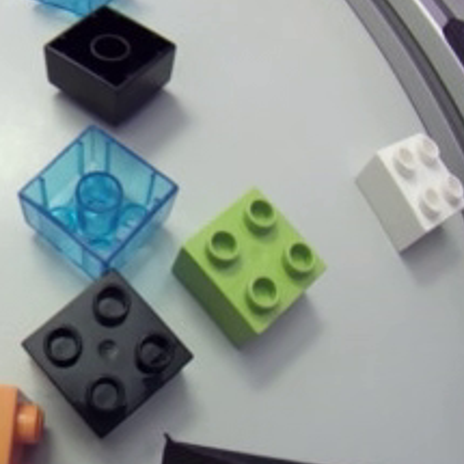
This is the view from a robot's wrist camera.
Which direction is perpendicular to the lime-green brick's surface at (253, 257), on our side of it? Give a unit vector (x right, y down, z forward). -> x=0.27, y=-0.41, z=-0.87
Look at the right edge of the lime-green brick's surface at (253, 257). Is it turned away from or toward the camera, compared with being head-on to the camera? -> Away
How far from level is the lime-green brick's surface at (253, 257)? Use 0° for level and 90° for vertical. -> 1 deg
